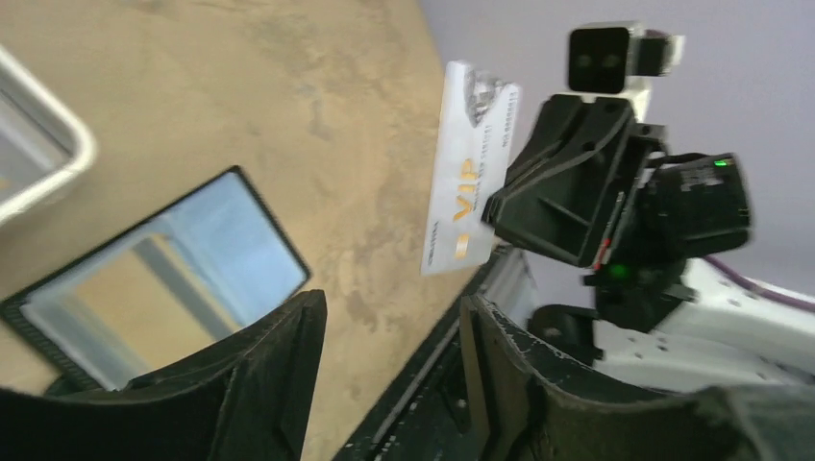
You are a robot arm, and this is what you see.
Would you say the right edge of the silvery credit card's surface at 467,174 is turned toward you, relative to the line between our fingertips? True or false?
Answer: False.
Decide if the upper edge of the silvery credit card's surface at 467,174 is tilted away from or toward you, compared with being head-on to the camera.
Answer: Toward.
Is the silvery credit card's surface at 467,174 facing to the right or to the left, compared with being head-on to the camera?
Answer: Right.
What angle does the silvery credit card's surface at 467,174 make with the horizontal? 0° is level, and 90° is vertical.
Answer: 30 deg.
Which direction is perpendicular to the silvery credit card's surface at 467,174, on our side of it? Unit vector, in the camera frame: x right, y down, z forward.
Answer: x=0.68, y=0.25, z=-0.69
